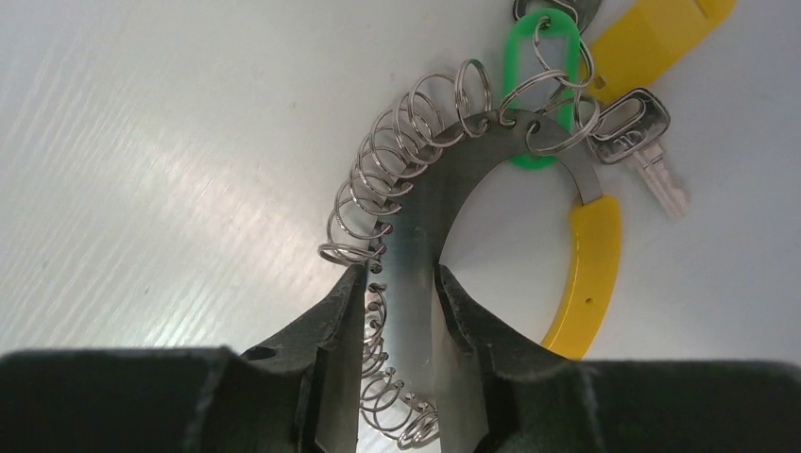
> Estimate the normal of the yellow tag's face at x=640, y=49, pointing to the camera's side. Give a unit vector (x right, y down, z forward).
x=0.02, y=0.26, z=-0.97
